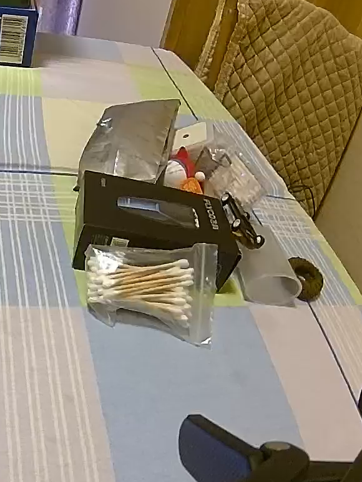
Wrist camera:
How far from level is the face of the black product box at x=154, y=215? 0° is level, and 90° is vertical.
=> 1 deg
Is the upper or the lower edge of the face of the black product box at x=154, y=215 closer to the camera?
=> Lower
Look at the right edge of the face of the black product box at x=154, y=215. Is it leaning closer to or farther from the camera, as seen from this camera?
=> Farther
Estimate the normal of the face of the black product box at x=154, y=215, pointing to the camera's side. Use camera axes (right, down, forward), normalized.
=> x=0.35, y=-0.72, z=-0.60
